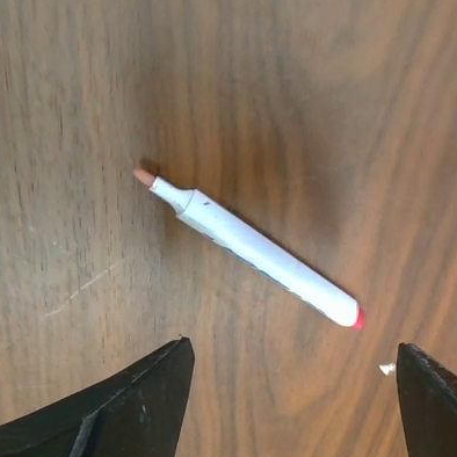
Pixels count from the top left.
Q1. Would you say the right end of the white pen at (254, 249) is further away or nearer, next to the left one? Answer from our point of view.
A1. Further away

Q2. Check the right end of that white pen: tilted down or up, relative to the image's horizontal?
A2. Down

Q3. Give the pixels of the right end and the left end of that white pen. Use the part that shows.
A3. (363, 324) and (136, 168)

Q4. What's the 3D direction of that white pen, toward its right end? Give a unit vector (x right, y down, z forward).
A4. (0.80, 0.55, 0.22)

